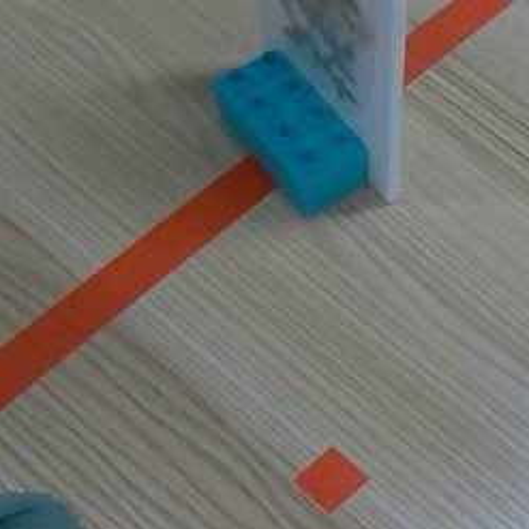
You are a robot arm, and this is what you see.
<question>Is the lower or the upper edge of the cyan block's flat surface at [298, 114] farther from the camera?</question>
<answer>The upper edge.</answer>
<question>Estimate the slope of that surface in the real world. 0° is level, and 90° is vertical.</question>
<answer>9 degrees.</answer>
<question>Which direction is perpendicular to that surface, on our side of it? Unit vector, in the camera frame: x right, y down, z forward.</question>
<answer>[-0.16, -0.48, -0.86]</answer>
